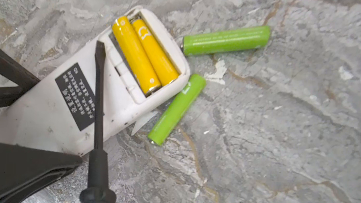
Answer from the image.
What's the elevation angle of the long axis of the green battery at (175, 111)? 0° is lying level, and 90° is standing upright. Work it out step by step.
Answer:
Ends: lower (153, 141); upper (201, 76)
Axis, upper to lower (right, down, forward): x=-0.58, y=0.76, z=-0.31
Up: x=0.09, y=-0.31, z=-0.95
Result: 0°.
